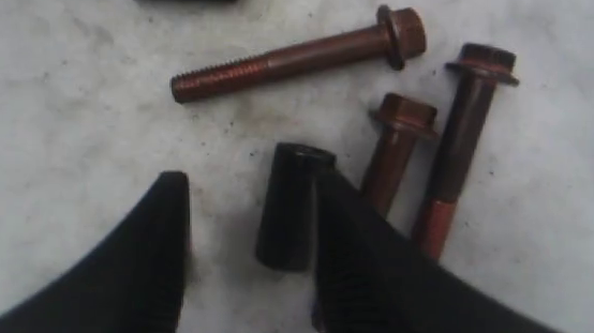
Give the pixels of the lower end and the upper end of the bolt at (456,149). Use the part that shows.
(424,255) and (489,46)
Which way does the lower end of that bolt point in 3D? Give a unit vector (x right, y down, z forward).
x=-0.29, y=0.93, z=0.22
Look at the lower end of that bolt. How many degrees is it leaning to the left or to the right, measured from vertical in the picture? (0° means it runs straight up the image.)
left by 17 degrees
